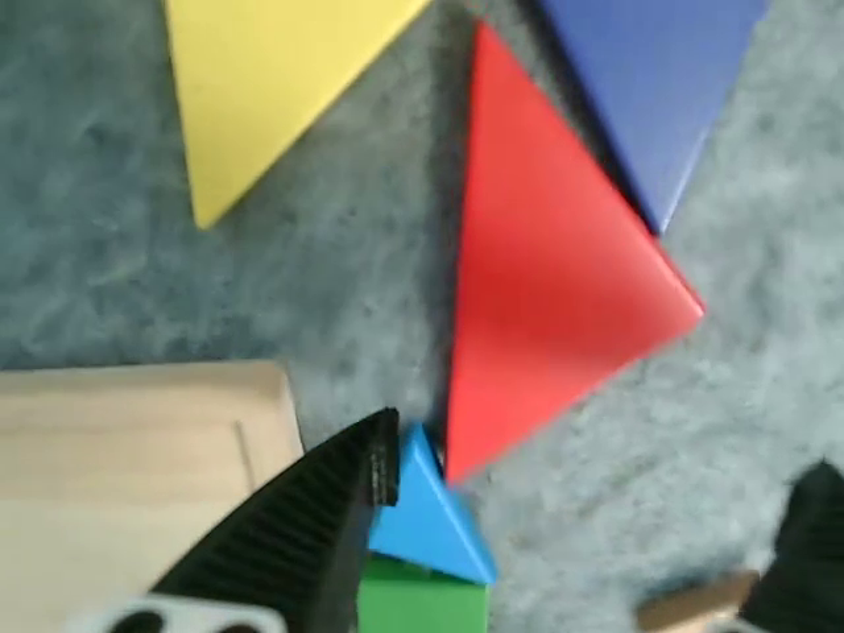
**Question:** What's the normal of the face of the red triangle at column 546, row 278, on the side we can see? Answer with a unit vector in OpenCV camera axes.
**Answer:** (-0.05, 0.44, -0.89)

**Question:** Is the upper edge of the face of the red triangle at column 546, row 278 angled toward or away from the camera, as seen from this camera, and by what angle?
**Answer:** 23° toward the camera.

